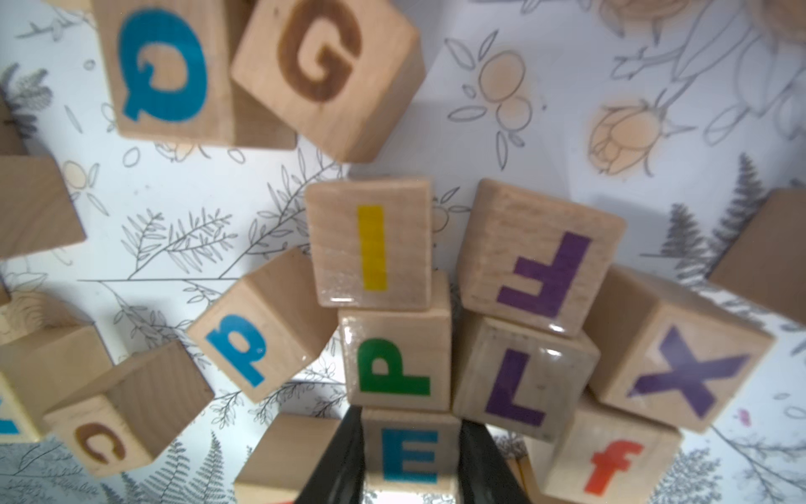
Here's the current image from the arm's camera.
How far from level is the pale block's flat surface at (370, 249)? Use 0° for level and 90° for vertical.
2°
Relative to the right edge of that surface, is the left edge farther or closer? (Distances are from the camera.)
Farther
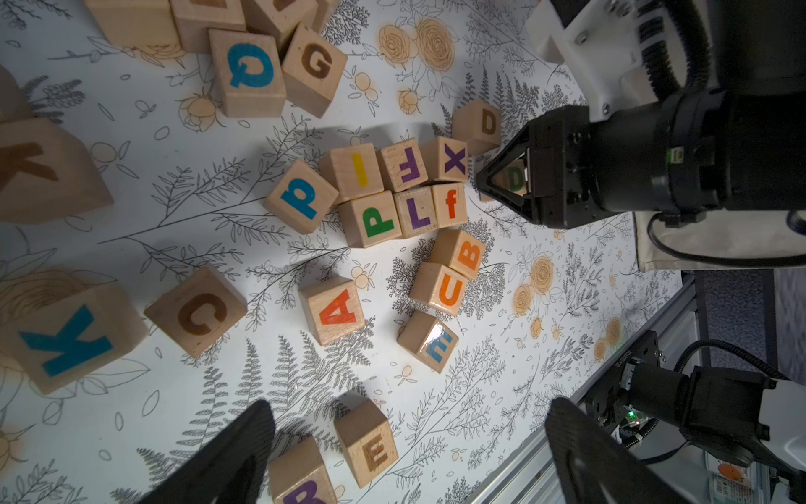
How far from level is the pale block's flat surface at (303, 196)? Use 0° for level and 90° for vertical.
1°
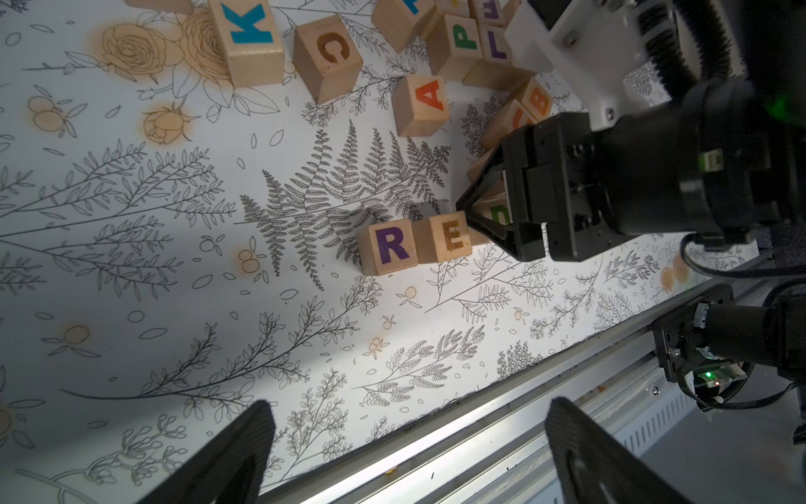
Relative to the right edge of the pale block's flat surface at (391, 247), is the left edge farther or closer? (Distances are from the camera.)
Closer
